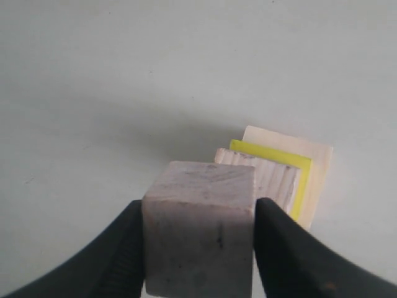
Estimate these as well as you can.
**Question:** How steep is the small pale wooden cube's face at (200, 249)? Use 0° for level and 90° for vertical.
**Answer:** 19°

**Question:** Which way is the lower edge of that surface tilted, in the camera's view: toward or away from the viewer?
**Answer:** away

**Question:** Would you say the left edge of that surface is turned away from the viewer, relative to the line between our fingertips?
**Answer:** yes

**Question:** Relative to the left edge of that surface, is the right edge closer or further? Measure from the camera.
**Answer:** closer

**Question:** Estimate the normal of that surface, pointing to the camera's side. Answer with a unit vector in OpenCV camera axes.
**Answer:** [-0.20, 0.25, -0.95]

